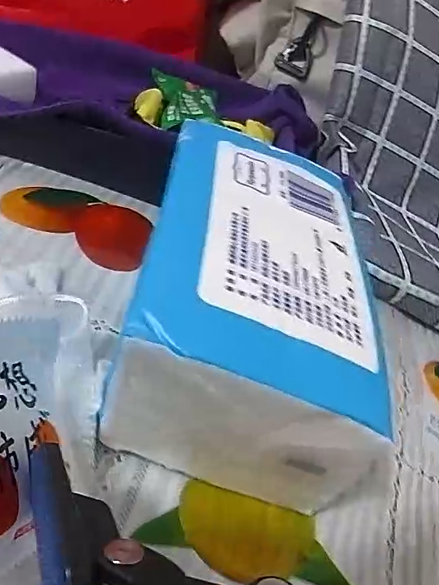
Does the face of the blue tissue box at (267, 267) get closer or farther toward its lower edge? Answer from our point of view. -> closer
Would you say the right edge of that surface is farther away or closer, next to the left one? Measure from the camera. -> farther away
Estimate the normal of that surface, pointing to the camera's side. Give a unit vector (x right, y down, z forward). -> (0.35, -0.70, -0.62)
